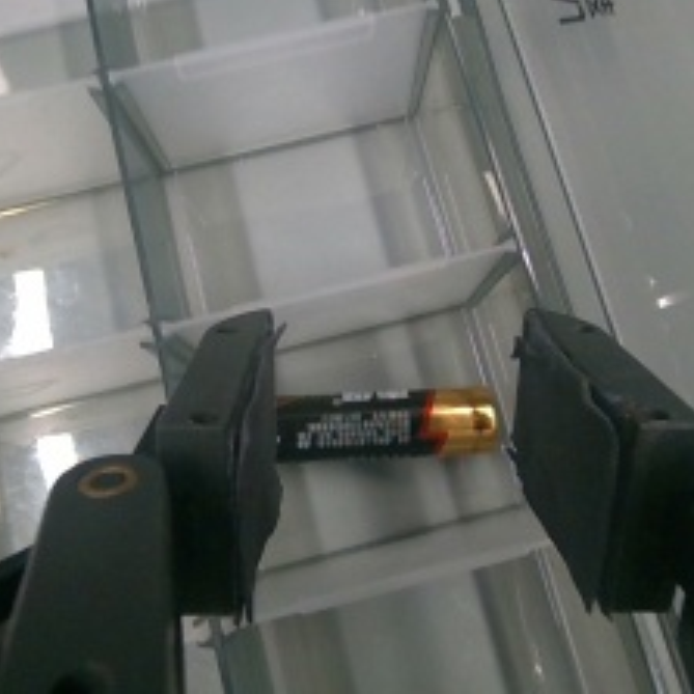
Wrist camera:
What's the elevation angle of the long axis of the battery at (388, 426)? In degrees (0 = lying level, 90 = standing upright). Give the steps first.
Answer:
Ends: right (501, 424); left (277, 428)
Axis, left to right (right, down, forward): [1.00, -0.02, 0.03]
Up: [0.01, -0.14, -0.99]
Result: 1°
